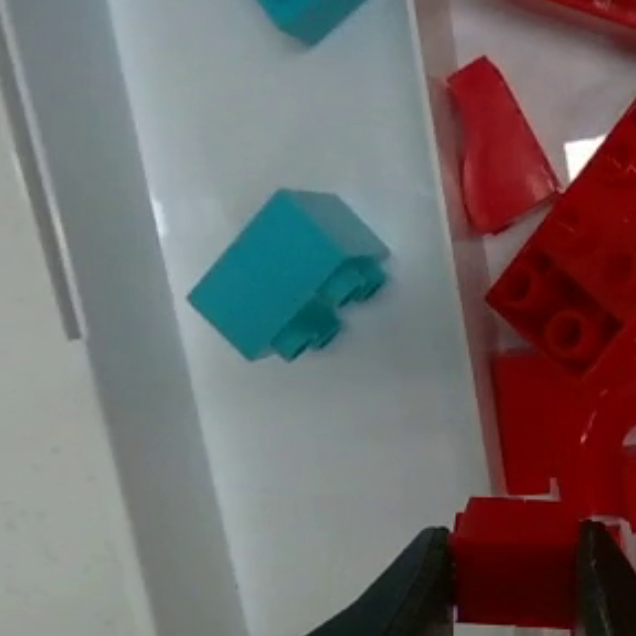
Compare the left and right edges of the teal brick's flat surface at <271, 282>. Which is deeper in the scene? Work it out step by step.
Normal (right, down, forward): [-0.31, 0.13, -0.94]
Result: left
